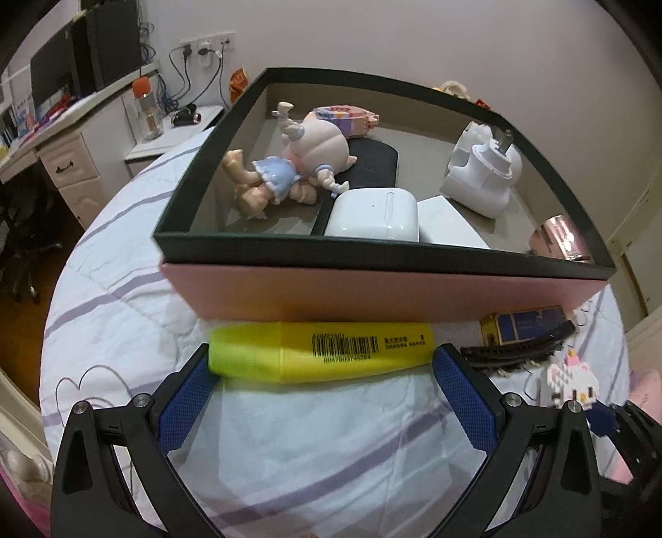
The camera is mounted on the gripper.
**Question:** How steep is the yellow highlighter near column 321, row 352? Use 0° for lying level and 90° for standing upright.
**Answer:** 4 degrees.

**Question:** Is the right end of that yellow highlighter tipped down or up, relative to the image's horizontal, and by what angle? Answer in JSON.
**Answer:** {"direction": "up", "degrees": 2}

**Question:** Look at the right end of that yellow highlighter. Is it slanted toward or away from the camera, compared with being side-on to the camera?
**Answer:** Away.

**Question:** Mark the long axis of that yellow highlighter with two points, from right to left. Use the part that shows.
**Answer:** column 434, row 343 and column 208, row 350

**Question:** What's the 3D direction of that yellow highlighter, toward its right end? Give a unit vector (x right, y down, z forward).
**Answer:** x=0.98, y=0.03, z=0.21

